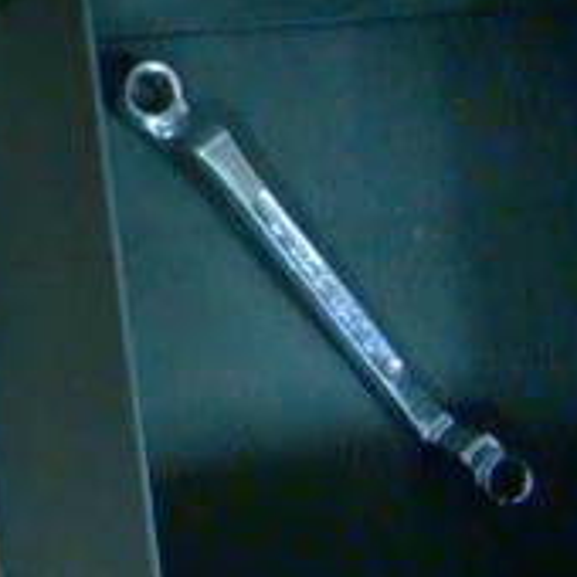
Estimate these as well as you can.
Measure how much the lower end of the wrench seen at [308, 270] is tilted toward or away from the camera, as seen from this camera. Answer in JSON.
{"direction": "away", "degrees": 18}
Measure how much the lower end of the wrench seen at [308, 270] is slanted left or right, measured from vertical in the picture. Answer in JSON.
{"direction": "right", "degrees": 39}
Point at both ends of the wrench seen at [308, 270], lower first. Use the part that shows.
[503, 510] and [138, 62]
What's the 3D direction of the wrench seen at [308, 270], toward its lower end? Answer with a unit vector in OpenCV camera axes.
(0.54, 0.78, 0.30)
